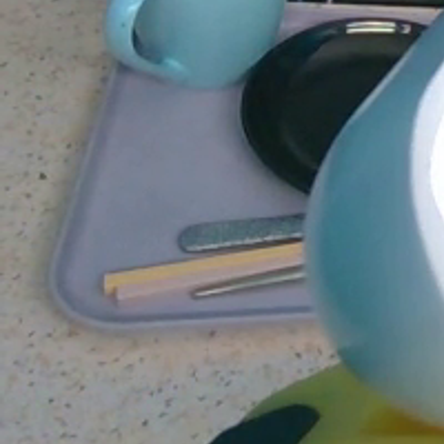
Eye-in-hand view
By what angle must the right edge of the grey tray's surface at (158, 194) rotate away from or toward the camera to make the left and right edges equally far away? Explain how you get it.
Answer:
Normal (right, down, forward): (-0.03, -0.59, -0.81)
Result: Turn it 5 degrees away from the camera
